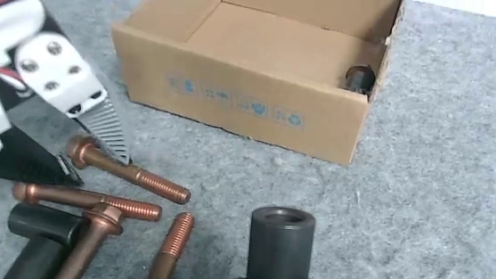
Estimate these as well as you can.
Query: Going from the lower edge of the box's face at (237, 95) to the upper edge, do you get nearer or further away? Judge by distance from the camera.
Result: Nearer
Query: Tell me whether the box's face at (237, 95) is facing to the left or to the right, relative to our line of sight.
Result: To the left
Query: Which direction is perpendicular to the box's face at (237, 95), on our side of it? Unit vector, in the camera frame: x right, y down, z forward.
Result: (-0.38, 0.65, -0.66)
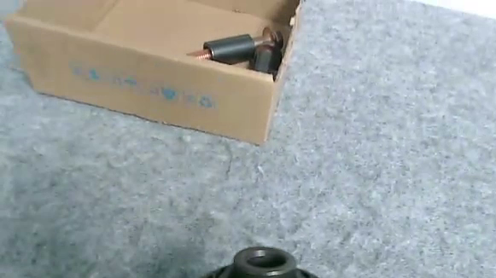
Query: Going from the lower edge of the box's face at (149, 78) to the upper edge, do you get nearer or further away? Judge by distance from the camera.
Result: Nearer
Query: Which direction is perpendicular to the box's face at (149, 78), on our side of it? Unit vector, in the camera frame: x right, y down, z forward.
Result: (-0.23, 0.68, -0.69)
